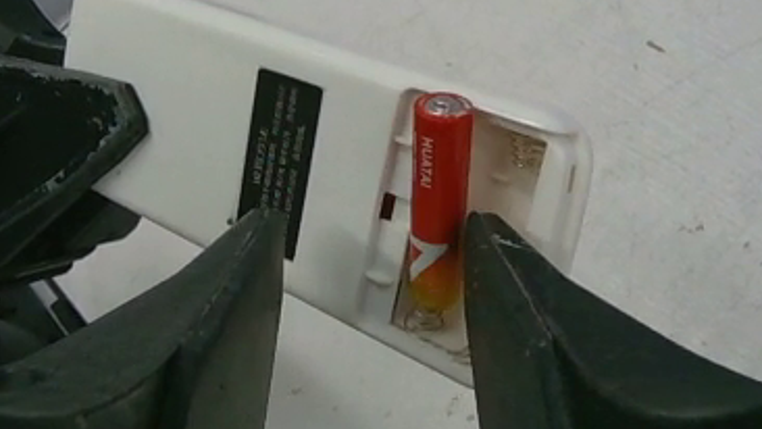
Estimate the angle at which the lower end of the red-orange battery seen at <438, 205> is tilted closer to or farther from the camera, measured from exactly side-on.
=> Farther from the camera by 29°.
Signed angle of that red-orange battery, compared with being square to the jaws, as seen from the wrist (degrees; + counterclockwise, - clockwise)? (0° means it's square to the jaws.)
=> 0
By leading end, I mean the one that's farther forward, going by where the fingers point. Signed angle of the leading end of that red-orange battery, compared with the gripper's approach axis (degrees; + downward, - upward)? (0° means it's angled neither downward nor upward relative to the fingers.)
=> -63
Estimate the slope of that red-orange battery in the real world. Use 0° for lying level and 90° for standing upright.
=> 49°.
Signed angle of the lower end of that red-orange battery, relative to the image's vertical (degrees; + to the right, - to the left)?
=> -2
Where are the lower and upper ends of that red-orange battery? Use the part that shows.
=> <434, 319> and <442, 94>
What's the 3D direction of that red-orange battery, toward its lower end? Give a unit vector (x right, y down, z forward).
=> x=0.00, y=0.87, z=0.49
